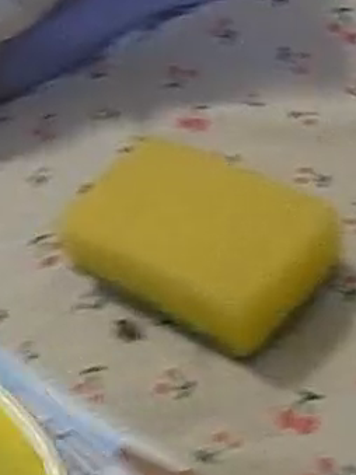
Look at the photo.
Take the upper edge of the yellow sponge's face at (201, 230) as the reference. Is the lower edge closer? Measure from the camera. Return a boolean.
true
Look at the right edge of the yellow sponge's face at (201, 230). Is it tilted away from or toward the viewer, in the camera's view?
toward the viewer
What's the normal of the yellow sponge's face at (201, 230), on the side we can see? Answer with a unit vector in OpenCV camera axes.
x=-0.20, y=-0.67, z=-0.71
